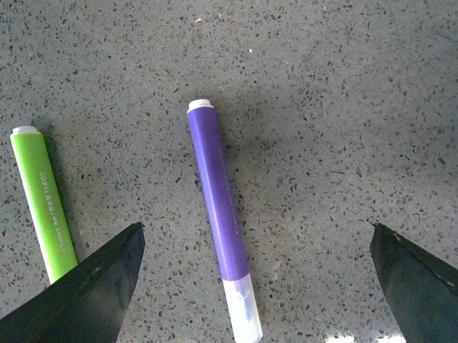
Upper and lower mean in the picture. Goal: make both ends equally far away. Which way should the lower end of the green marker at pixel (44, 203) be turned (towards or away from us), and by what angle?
turn it 8° away from us
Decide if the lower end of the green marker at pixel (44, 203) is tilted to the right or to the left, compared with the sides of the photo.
right
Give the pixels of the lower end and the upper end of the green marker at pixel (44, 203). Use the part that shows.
(65, 278) and (23, 126)
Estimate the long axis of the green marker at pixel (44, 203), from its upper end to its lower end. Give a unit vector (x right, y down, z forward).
[0.30, 0.95, -0.06]
